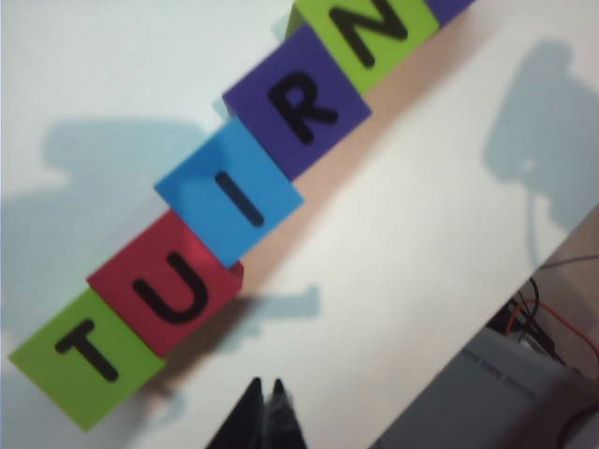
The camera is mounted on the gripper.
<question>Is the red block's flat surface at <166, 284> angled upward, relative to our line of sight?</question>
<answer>no</answer>
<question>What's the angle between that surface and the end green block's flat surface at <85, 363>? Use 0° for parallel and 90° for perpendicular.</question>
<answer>1°</answer>
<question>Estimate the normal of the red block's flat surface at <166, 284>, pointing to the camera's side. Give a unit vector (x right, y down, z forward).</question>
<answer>x=0.12, y=0.13, z=-0.98</answer>
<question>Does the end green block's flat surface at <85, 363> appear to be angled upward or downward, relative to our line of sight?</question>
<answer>downward</answer>
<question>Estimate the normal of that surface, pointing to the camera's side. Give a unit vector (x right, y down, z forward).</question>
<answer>x=0.11, y=0.12, z=-0.99</answer>
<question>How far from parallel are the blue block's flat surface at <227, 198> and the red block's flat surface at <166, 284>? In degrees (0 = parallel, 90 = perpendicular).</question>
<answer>0°</answer>
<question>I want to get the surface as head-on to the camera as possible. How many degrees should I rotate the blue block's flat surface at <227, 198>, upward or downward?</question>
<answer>turn it upward by 4°</answer>
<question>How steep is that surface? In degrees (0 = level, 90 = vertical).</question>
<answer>0°</answer>
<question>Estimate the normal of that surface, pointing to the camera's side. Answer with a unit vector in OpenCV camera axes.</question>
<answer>x=0.12, y=0.13, z=-0.98</answer>
